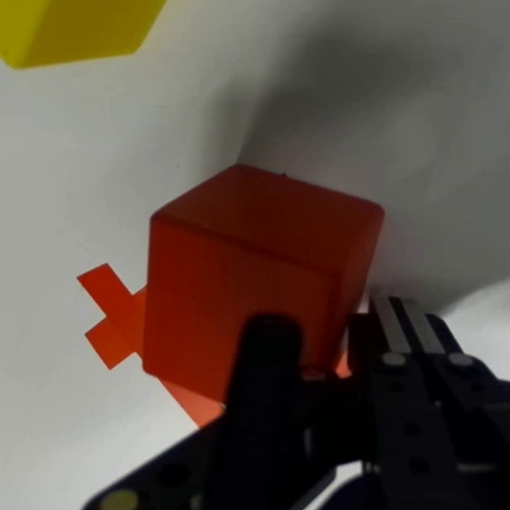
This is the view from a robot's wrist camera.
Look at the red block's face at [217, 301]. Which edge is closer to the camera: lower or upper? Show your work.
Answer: Normal (right, down, forward): [-0.39, 0.39, -0.84]
Result: the upper edge
